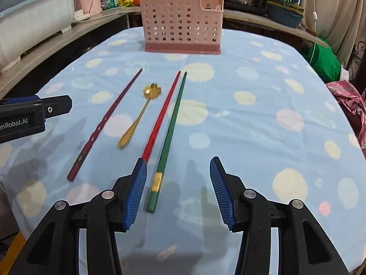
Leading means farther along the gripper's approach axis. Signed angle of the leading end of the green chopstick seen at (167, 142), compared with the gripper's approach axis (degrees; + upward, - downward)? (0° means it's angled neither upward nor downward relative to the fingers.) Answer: 29
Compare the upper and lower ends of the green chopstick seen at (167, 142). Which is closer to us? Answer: the lower end
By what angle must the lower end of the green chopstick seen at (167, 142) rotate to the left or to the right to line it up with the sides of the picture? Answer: turn it to the right by 14 deg
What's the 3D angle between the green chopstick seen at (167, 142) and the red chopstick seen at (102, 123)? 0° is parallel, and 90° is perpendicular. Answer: 2 deg
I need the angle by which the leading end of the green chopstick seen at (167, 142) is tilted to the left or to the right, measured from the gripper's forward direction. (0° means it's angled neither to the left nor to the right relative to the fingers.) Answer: to the right by 10 deg
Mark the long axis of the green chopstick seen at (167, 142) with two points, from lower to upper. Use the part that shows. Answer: (149, 212) and (185, 72)
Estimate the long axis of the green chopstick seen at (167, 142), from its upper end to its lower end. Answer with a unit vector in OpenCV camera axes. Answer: x=-0.14, y=0.76, z=-0.64
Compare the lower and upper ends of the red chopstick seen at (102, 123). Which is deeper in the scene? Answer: the upper end
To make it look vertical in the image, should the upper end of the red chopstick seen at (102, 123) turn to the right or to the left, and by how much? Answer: turn it to the left by 33 deg
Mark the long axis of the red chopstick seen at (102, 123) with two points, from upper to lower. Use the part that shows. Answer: (142, 68) and (69, 180)
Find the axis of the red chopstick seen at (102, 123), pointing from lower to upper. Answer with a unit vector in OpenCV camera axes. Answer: x=0.18, y=-0.76, z=0.63
